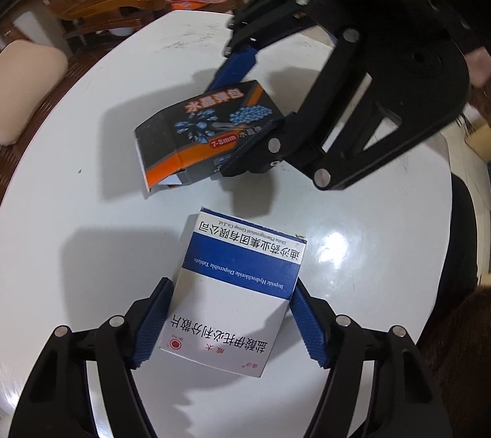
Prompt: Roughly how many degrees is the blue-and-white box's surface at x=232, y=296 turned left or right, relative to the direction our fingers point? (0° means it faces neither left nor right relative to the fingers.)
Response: 2 deg left

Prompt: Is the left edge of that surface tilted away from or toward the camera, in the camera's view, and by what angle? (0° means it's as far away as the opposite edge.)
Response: 0 deg

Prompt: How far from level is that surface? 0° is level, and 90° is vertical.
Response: 2 deg

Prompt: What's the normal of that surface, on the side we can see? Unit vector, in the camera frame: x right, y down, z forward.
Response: (0.05, -0.24, -0.97)

